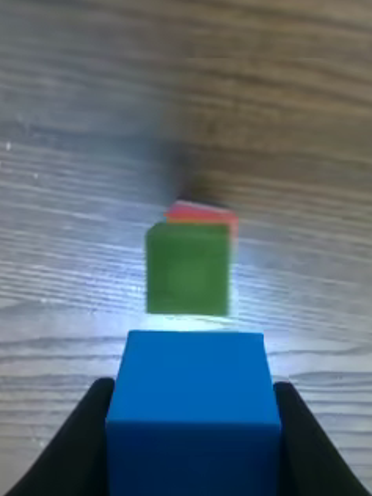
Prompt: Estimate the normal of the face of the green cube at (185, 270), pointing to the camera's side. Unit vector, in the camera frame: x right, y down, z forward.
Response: [-0.01, 0.22, -0.97]

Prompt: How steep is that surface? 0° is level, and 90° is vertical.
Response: 4°

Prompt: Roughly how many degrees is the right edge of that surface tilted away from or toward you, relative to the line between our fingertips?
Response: 0°

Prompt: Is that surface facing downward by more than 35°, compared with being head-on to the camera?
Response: no

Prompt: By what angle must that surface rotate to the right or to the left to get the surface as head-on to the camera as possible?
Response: turn it 1° to the right

